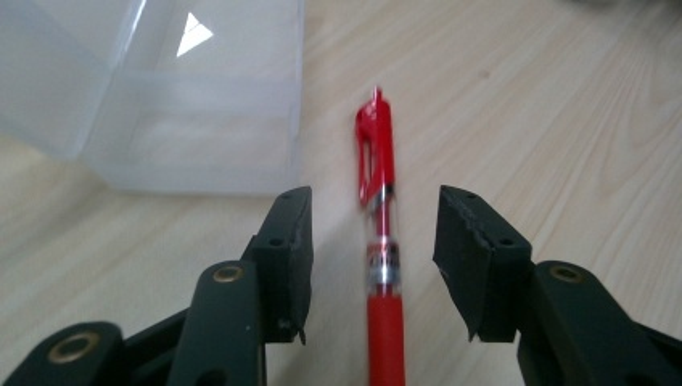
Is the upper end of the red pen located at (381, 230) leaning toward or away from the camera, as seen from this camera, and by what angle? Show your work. Ends: upper (372, 88); lower (389, 385)
Axis, lower to upper (right, down, forward): x=0.00, y=-0.88, z=0.47
Result: away from the camera by 26 degrees
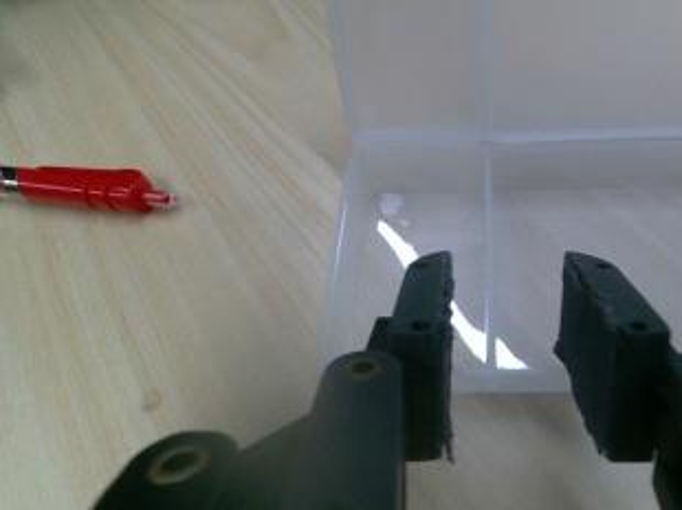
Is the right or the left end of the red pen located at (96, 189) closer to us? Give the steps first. Ends: right (175, 198); left (0, 179)
Axis, left to right (right, down, forward): x=0.94, y=0.11, z=-0.32
Result: the right end
